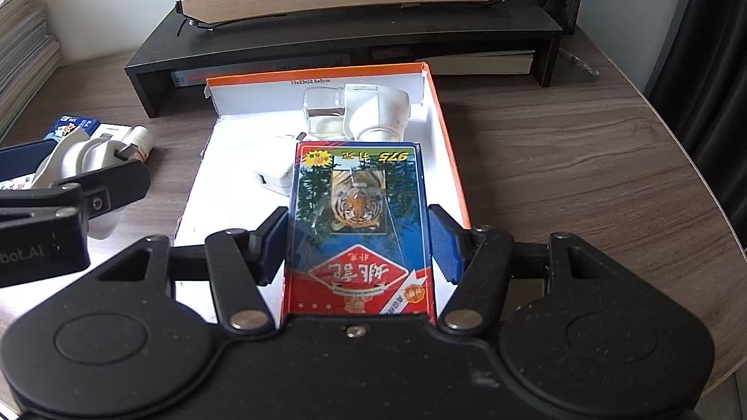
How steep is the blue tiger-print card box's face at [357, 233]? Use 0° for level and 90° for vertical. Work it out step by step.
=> Normal (right, down, forward): (0.05, -0.43, -0.90)
Up: (-0.04, -0.57, -0.82)
Result: 10 degrees
